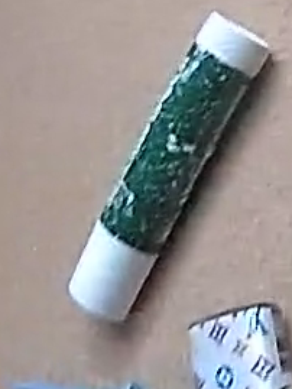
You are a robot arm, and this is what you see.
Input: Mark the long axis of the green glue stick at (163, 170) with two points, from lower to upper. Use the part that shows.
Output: (91, 318) and (243, 26)
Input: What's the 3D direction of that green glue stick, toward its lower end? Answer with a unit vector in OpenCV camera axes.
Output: [-0.47, 0.85, 0.24]
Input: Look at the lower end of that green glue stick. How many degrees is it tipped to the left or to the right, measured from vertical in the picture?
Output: 28 degrees left
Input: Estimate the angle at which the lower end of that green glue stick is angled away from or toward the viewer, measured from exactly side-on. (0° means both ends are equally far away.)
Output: 12 degrees away
